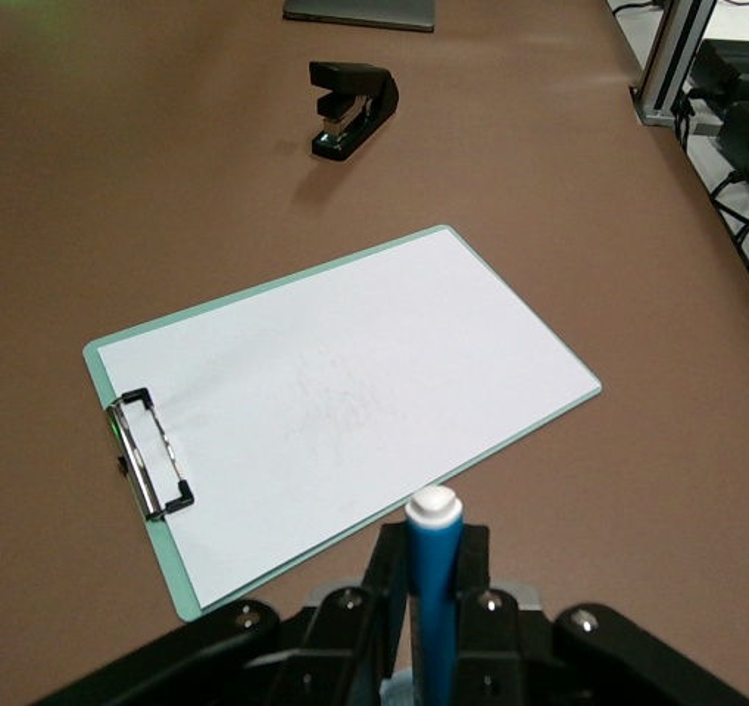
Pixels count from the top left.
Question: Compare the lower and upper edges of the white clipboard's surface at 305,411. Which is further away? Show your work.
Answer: Normal (right, down, forward): x=-0.01, y=-0.65, z=-0.76
Result: upper

